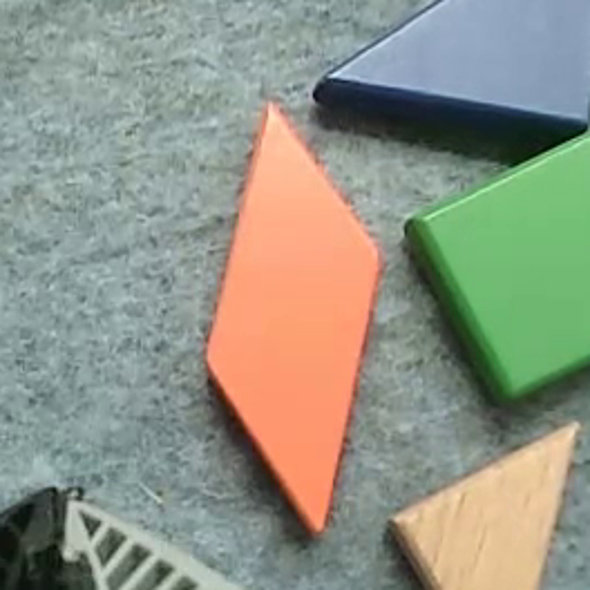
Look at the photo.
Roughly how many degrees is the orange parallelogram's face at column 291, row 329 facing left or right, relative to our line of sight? 5 degrees right
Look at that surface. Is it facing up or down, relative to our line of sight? up
